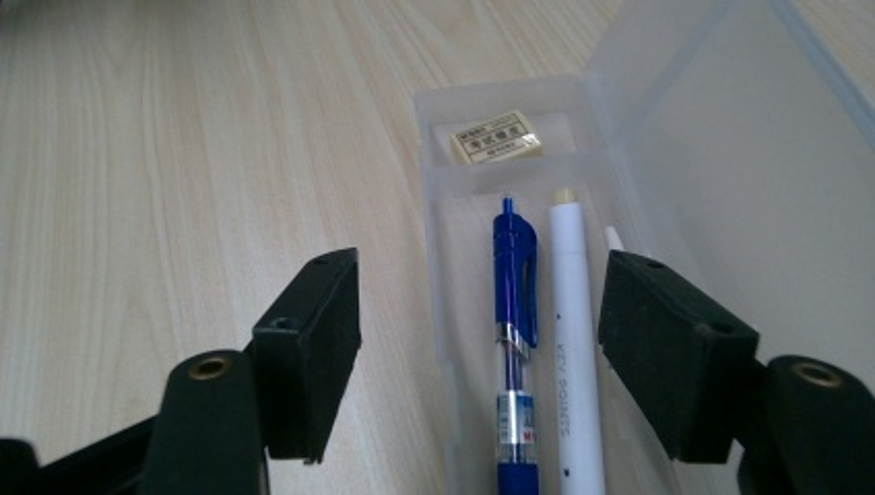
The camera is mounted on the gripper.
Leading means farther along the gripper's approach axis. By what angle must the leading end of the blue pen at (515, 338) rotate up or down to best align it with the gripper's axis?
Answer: turn it 44° down
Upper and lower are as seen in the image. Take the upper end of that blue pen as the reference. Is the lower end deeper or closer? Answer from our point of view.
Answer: closer
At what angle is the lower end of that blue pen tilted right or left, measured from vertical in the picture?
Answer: 0°
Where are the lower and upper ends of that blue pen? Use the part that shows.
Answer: (515, 494) and (515, 198)
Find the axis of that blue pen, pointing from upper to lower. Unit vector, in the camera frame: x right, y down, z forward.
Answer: (-0.08, 0.88, -0.48)
